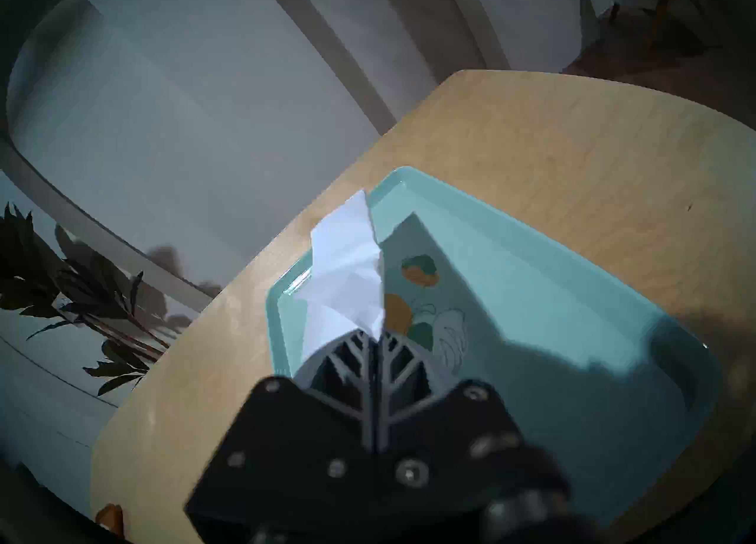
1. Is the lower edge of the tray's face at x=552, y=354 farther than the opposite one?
no
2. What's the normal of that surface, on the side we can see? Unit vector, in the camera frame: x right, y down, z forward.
[-0.55, -0.51, -0.67]
